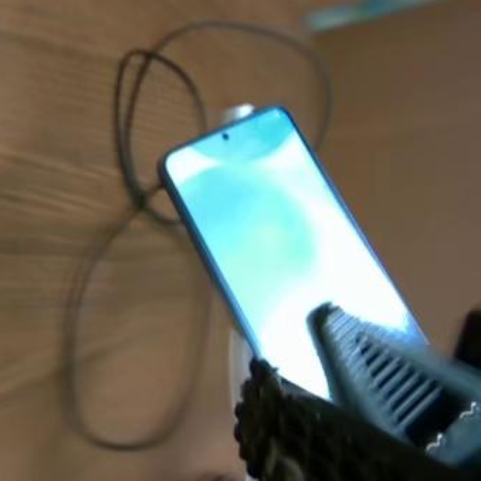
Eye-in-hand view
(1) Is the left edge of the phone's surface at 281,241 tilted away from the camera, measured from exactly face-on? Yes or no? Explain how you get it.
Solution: Normal (right, down, forward): x=0.47, y=-0.16, z=-0.87
Result: No.
